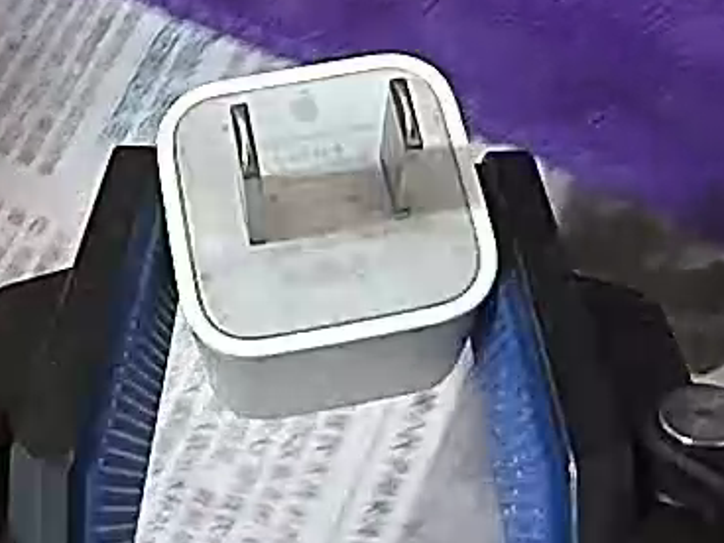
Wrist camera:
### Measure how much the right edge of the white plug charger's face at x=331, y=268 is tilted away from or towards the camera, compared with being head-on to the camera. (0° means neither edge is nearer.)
Towards the camera by 4 deg.

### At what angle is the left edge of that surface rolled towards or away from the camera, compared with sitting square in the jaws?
Away from the camera by 4 deg.

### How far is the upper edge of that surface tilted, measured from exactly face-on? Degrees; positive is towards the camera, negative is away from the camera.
-17

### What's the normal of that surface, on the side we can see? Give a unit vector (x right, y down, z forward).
x=-0.04, y=-0.29, z=-0.95

